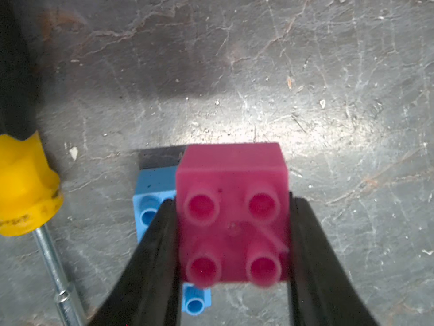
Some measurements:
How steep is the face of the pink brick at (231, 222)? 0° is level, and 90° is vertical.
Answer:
14 degrees
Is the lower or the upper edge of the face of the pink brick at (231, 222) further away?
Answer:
lower
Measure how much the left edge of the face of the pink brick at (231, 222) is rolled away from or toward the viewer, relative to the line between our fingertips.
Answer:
0 degrees
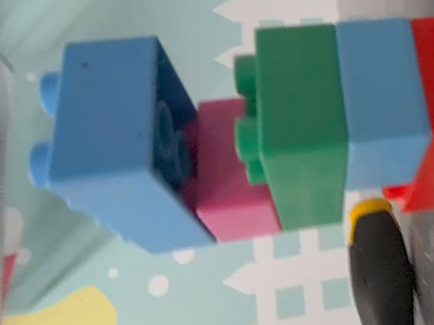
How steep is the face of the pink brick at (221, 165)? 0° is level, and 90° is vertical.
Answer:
88 degrees
